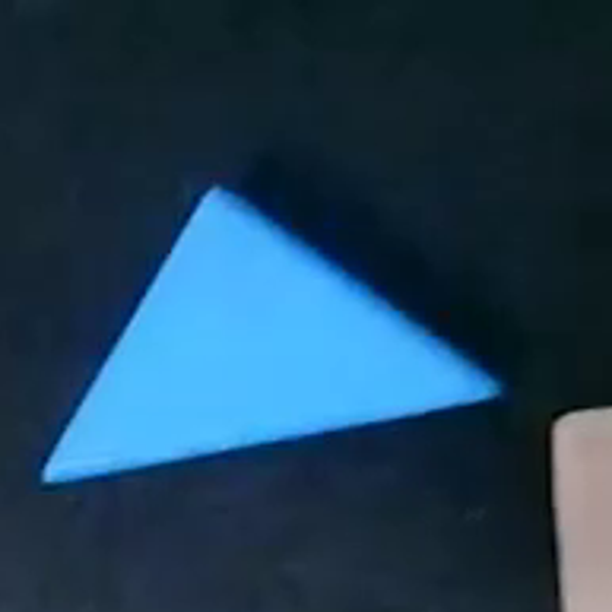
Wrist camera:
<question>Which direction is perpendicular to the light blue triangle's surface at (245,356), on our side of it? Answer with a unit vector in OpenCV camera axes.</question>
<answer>x=-0.19, y=0.14, z=-0.97</answer>
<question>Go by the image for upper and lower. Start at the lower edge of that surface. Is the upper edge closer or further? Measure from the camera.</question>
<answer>Closer.</answer>
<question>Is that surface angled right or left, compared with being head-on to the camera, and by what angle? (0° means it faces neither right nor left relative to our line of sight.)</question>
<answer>Left by 14°.</answer>
